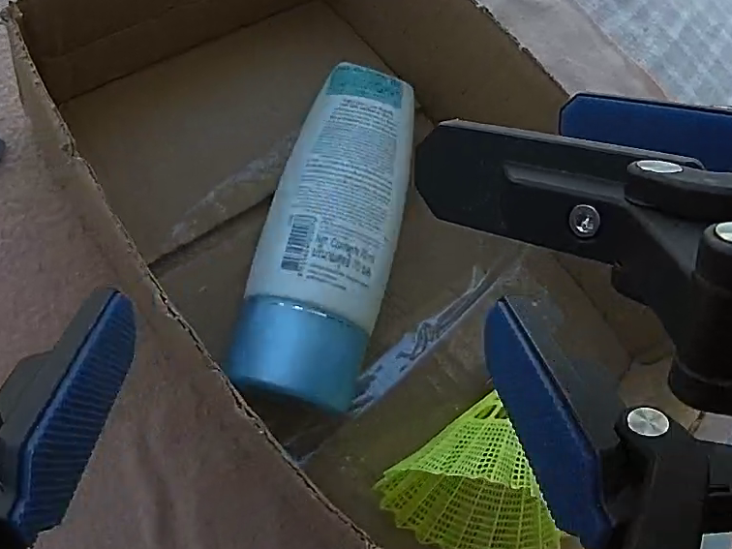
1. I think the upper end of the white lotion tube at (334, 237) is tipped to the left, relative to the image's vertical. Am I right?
no
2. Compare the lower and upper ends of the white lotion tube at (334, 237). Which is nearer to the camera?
lower
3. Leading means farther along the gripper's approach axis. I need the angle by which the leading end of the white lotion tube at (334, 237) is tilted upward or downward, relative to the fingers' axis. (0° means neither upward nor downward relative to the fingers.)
34 degrees up
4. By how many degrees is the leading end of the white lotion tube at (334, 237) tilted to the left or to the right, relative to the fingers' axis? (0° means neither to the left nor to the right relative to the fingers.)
17 degrees right
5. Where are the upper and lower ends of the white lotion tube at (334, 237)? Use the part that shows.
(378, 70) and (287, 402)
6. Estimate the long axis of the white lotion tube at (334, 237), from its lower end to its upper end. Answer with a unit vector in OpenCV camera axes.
[0.19, -0.86, 0.47]
